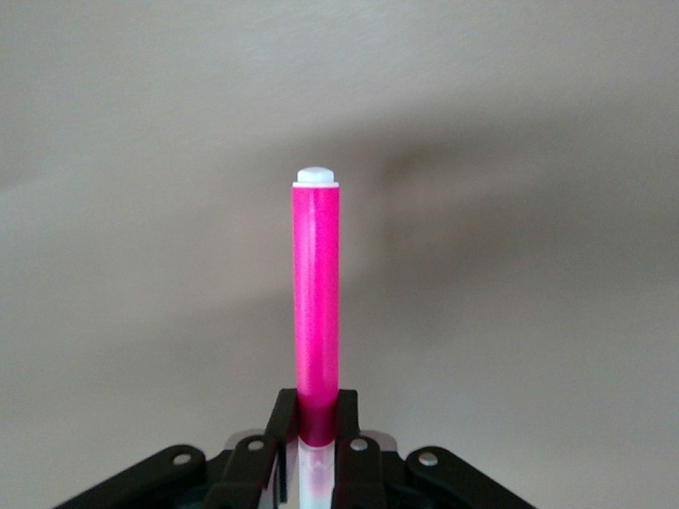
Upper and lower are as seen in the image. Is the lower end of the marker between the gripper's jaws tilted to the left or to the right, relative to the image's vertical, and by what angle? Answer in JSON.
{"direction": "none", "degrees": 0}
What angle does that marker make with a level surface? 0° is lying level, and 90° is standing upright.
16 deg.
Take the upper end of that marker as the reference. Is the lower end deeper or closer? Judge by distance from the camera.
Deeper.
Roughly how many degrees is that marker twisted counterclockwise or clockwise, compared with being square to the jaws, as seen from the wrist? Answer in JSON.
{"direction": "CW", "degrees": 1}
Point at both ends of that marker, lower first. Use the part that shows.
<318, 446> and <316, 168>
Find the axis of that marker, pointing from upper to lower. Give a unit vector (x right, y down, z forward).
[0.00, 0.99, 0.14]
